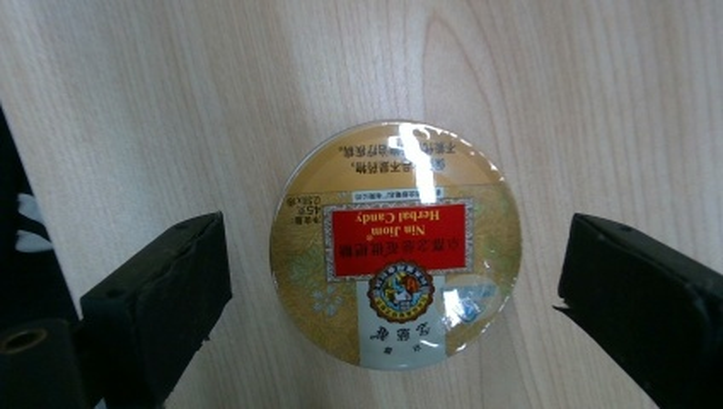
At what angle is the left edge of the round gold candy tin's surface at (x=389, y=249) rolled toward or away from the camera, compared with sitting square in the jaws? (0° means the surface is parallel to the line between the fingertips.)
4° toward.
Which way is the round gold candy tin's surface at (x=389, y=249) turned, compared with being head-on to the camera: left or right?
Right.
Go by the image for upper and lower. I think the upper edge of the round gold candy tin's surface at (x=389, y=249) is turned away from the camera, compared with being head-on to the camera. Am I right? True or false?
False.
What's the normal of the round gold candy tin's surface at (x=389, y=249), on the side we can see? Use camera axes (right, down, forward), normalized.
[0.08, 0.13, -0.99]
